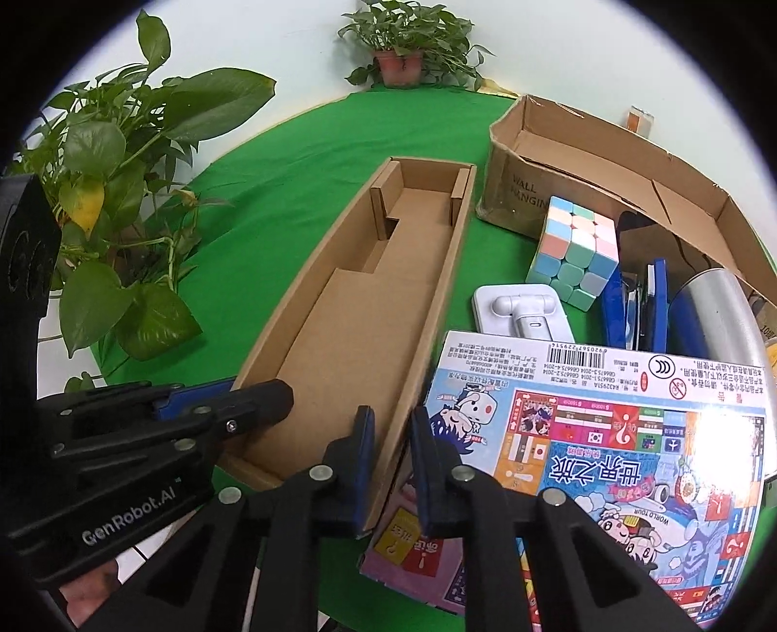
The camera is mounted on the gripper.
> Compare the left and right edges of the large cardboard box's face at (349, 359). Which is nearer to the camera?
the right edge
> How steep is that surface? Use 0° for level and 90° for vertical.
3 degrees
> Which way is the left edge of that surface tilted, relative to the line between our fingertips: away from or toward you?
away from me
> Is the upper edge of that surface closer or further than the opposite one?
further
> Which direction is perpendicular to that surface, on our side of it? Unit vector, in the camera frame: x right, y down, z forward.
x=-0.14, y=-0.59, z=-0.80
